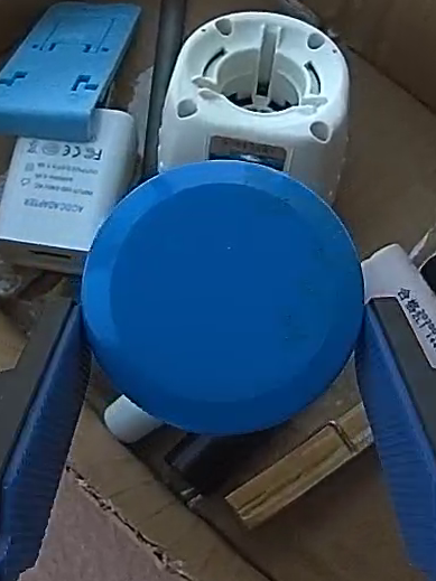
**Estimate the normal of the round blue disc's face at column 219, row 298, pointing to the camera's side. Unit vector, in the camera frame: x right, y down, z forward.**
[0.00, -0.03, -1.00]

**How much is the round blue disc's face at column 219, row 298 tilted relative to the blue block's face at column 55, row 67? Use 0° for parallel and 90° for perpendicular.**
40 degrees

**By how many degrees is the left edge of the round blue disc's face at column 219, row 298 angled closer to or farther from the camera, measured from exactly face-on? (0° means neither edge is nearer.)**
0 degrees

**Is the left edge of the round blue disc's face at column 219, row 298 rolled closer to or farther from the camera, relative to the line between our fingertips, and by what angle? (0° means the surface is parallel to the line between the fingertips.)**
0 degrees

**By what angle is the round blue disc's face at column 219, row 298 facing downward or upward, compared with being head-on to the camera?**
1 degree up

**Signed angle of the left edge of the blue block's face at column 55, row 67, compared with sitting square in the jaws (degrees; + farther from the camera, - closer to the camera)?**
-1

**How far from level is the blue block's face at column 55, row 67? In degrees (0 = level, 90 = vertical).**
23 degrees

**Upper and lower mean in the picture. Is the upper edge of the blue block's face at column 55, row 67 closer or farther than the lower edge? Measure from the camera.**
farther

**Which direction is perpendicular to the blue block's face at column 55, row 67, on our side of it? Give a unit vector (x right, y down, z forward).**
[0.03, -0.66, -0.75]

